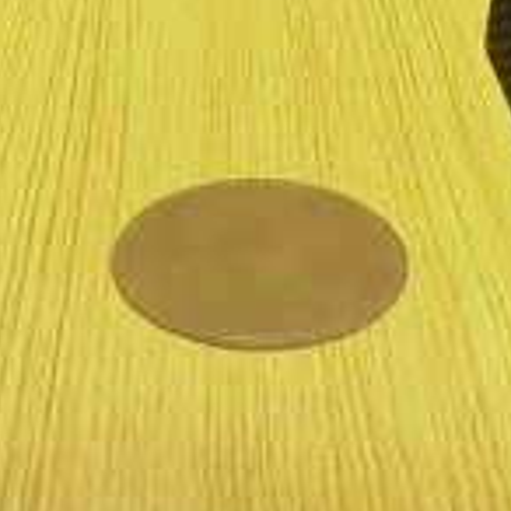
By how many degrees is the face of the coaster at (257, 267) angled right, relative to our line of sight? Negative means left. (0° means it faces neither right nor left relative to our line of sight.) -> 4
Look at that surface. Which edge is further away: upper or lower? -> upper
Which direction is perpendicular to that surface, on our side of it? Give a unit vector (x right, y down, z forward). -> x=0.06, y=-0.59, z=-0.80
